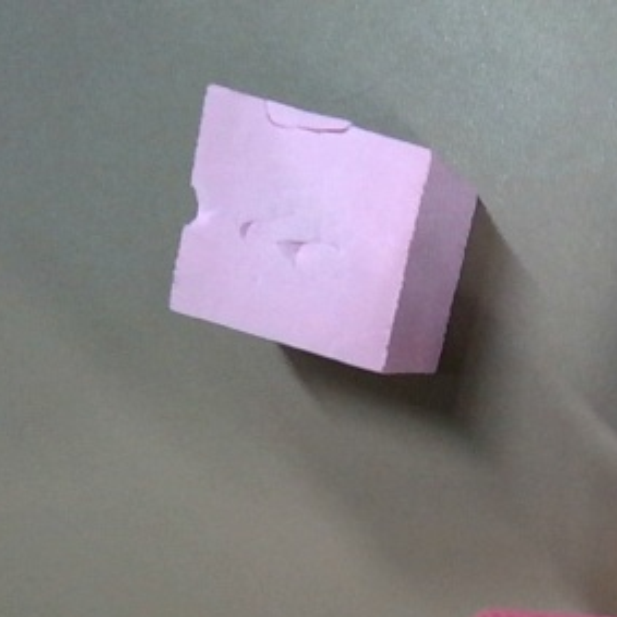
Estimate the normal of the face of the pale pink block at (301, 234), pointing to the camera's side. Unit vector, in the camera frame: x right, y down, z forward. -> [-0.39, -0.06, -0.92]
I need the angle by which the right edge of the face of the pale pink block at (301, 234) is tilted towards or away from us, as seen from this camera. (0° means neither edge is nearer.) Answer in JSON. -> {"direction": "towards", "degrees": 23}
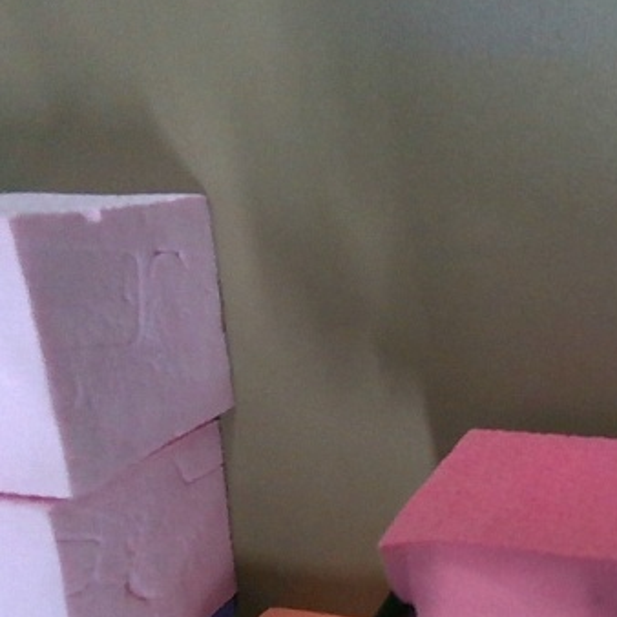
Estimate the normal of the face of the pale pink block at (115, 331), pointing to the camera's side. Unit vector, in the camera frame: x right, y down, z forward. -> [0.86, 0.04, -0.50]
